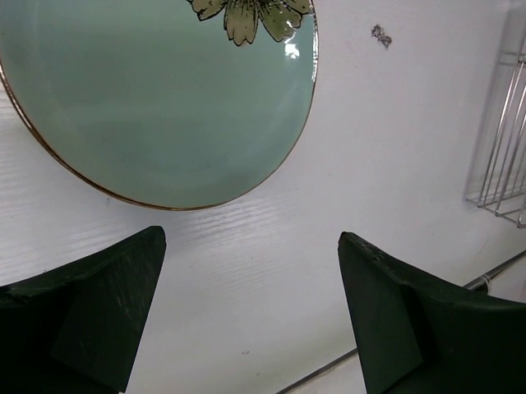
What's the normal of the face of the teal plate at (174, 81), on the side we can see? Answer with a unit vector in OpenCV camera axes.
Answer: [0.51, 0.29, -0.81]
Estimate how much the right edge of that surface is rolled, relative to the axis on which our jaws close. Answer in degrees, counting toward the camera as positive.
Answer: -31
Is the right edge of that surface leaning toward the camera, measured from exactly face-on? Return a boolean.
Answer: false
